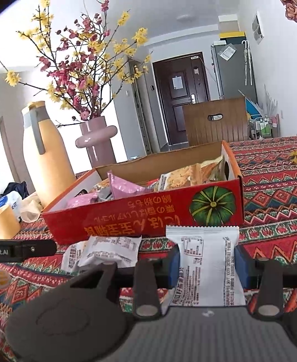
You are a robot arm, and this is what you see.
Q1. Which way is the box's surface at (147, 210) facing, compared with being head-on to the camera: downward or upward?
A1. downward

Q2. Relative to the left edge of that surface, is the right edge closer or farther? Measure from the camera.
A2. closer

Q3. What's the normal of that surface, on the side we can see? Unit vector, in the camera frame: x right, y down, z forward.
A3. [-0.23, 0.42, -0.88]

